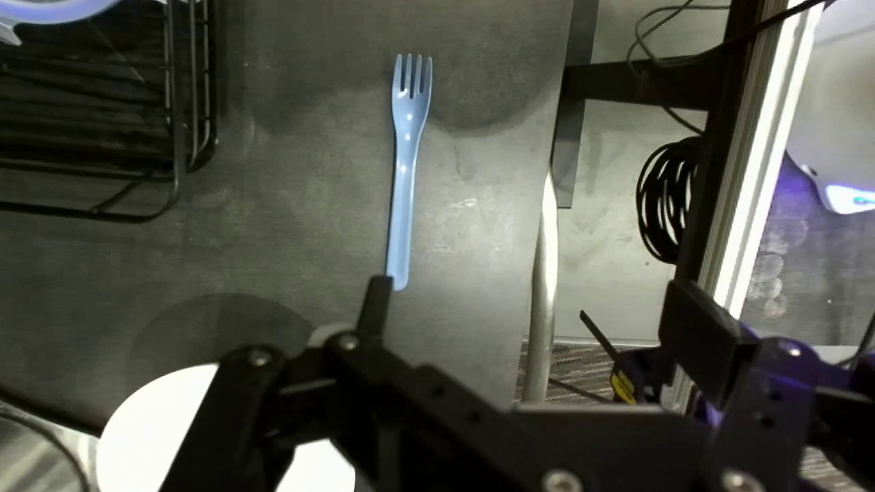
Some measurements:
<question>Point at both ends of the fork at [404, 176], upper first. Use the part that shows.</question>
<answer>[415, 54] and [395, 290]</answer>
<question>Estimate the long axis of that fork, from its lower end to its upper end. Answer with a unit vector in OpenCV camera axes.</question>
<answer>(0.10, -0.95, -0.29)</answer>
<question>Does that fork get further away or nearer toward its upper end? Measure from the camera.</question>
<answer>Nearer.</answer>
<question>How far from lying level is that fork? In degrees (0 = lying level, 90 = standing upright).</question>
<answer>0 degrees.</answer>
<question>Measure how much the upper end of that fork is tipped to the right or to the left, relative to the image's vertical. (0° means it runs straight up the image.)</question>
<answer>Right by 5 degrees.</answer>
